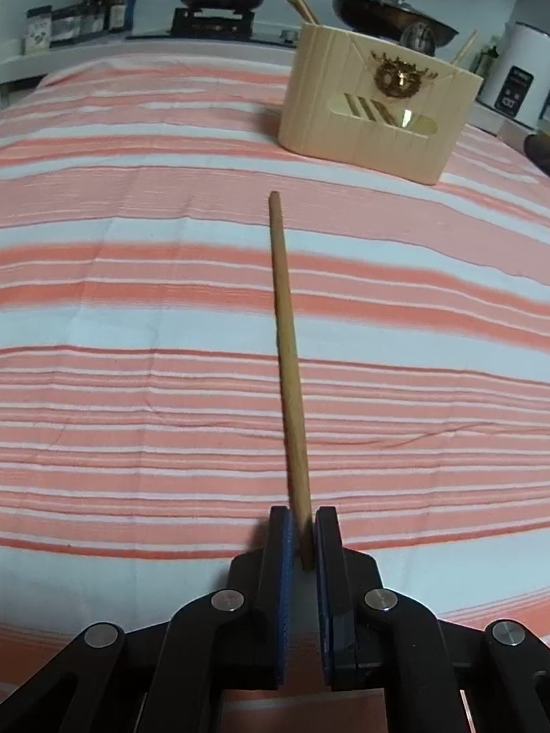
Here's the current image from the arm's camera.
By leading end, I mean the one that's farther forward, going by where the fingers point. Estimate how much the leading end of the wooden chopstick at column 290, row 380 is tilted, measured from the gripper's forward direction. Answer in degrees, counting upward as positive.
41

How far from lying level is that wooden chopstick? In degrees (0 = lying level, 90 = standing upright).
1°.

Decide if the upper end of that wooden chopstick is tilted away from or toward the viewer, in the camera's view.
Away.

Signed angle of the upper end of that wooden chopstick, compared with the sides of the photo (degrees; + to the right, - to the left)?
-5

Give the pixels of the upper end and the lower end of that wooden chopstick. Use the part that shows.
column 274, row 191 and column 307, row 570

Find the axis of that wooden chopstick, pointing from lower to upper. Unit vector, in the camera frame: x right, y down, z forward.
(-0.04, -0.76, 0.65)

